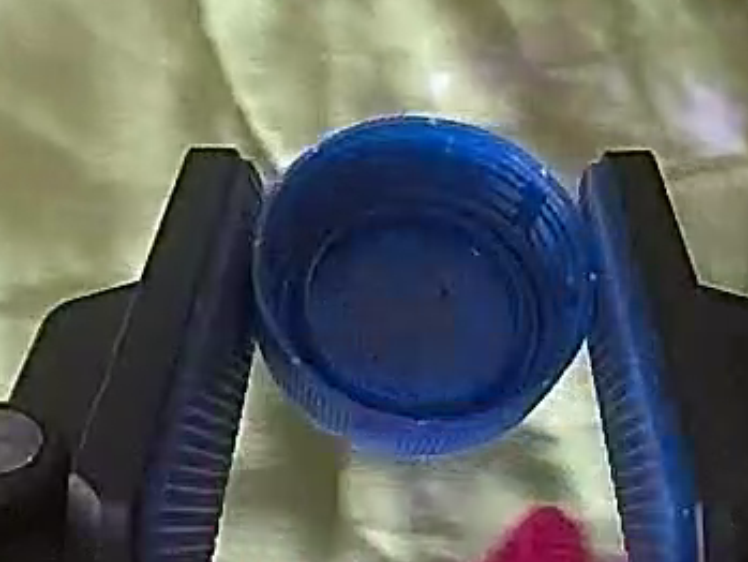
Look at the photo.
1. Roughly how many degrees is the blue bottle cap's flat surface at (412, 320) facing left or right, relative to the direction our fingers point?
4 deg right
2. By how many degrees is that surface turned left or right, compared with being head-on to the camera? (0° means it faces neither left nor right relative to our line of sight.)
3 deg right
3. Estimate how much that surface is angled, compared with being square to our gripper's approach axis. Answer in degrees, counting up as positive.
44
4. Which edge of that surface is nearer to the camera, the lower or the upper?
lower
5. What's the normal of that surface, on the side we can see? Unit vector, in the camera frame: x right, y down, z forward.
x=0.03, y=-0.17, z=-0.99
